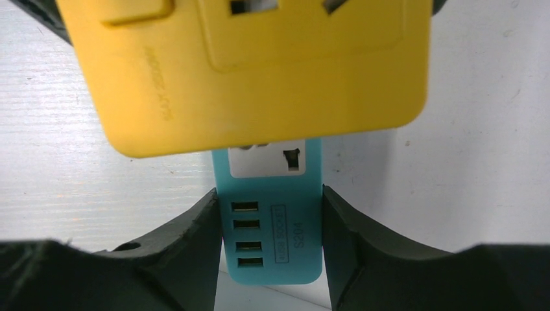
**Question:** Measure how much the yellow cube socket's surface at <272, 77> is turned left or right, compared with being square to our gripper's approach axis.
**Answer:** 1° left

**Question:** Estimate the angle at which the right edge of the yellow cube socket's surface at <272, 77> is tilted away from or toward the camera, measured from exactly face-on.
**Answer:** 2° toward

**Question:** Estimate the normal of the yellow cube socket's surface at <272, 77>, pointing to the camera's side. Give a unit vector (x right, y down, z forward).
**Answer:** (-0.03, 0.37, -0.93)

